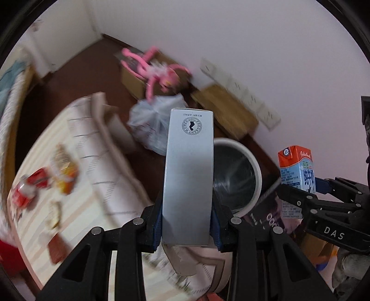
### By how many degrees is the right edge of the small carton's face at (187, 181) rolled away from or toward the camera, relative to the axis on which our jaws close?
toward by 2°

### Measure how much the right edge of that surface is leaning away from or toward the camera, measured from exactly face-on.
toward by 1°

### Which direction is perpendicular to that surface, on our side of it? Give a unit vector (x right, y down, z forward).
[-0.03, -0.23, -0.97]

